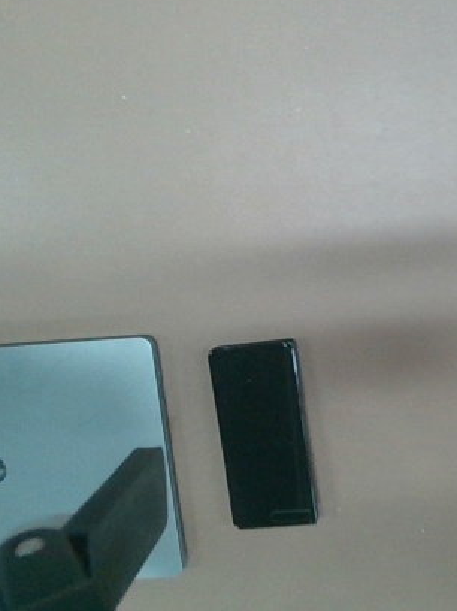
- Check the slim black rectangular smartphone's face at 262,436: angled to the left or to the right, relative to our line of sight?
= Left.
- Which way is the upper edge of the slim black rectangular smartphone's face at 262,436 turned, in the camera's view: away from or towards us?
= Towards.
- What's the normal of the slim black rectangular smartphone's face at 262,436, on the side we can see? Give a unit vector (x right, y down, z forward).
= x=-0.29, y=0.19, z=-0.94
